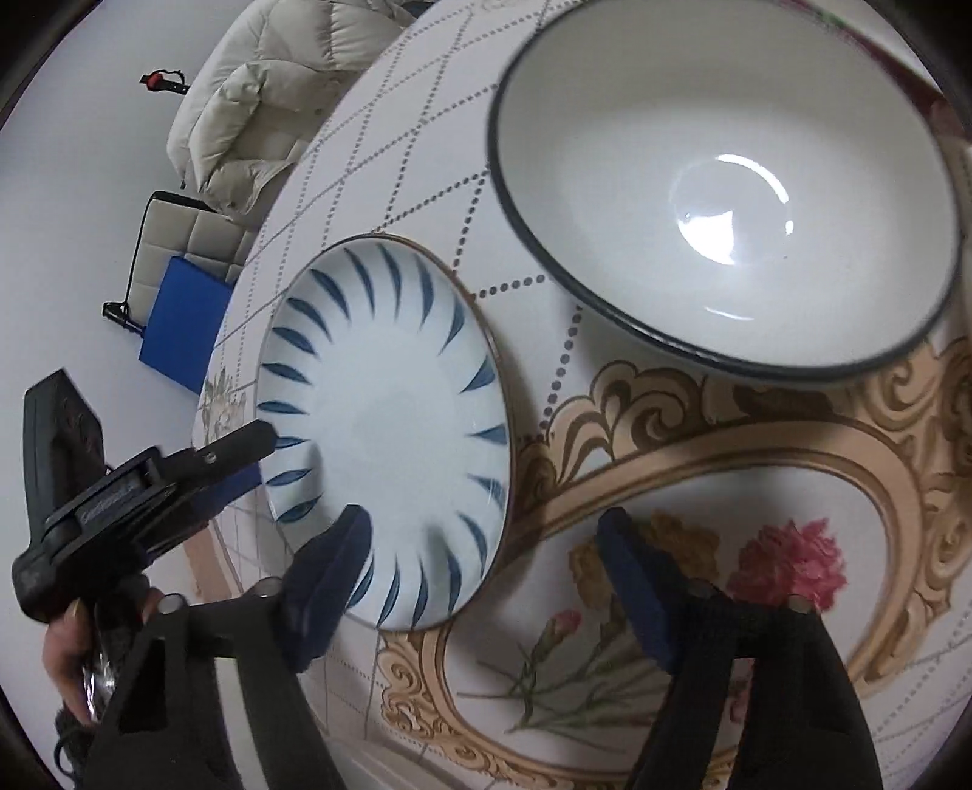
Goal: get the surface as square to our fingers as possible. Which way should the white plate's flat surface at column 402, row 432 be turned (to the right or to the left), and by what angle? Turn it 33 degrees to the right
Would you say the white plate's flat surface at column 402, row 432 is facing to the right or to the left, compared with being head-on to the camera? To the left
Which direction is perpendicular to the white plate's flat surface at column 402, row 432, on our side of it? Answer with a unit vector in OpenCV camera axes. [-0.52, 0.02, -0.85]
